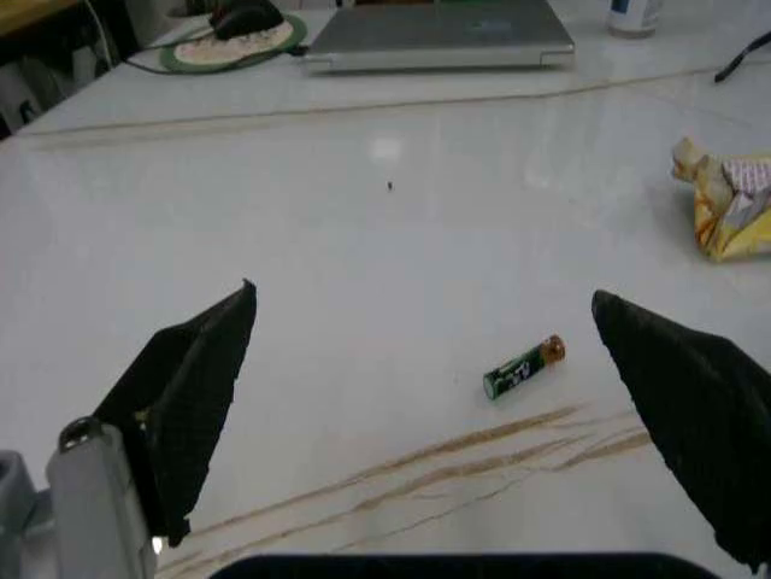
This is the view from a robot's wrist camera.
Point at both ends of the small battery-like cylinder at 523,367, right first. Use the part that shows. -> 563,343 and 485,390
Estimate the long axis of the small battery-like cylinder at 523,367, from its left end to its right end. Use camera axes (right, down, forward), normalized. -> x=0.91, y=-0.32, z=0.27
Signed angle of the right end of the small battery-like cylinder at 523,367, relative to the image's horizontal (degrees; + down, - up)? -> -31
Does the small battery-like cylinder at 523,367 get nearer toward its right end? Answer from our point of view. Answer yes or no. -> No.
